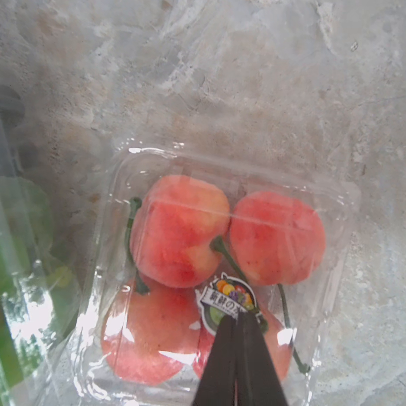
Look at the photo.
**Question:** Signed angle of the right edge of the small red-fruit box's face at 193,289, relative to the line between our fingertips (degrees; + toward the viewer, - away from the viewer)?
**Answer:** -5

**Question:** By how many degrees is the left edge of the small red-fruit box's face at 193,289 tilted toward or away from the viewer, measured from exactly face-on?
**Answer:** 4° away from the viewer.

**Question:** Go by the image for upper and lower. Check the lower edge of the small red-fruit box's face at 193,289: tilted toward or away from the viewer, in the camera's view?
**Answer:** Away from the viewer.

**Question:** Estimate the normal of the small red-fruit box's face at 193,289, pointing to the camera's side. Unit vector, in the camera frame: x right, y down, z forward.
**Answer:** (-0.04, 0.18, -0.98)

